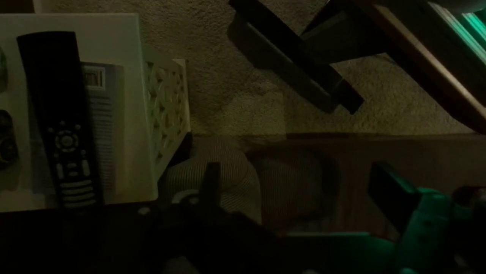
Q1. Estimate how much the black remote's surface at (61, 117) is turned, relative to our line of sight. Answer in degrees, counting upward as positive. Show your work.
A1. Normal (right, down, forward): x=0.12, y=0.15, z=-0.98
Result: -6

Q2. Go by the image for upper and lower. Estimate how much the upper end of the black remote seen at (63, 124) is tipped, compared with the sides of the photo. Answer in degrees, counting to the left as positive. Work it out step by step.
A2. Ends: upper (43, 31); lower (82, 210)
Result: 12

